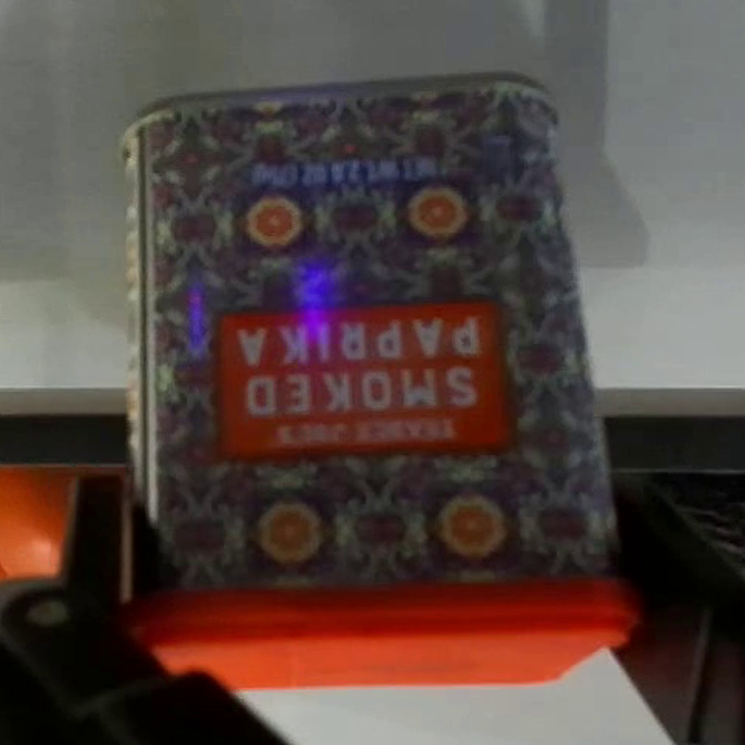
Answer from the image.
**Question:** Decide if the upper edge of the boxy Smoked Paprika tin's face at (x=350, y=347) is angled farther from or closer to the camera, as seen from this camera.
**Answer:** farther

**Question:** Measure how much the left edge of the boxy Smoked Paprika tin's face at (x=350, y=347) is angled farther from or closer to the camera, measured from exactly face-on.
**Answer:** closer by 2 deg

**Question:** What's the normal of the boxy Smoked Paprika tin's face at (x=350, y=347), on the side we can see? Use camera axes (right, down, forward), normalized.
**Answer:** (0.06, -0.40, -0.92)

